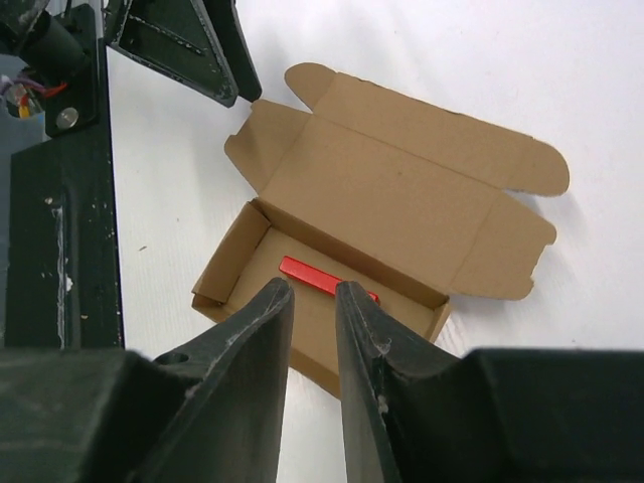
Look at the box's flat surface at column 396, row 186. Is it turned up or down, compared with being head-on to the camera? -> up
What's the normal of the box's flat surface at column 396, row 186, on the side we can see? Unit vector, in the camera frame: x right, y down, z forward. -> x=-0.21, y=-0.34, z=-0.92
